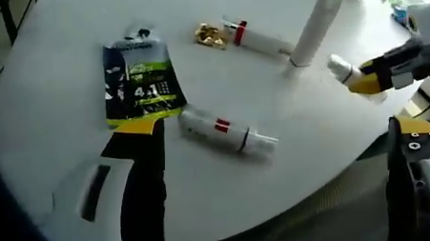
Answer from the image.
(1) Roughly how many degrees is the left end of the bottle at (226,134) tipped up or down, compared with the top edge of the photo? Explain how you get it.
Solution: Ends: left (179,114); right (275,150)
Result: up by 20 deg
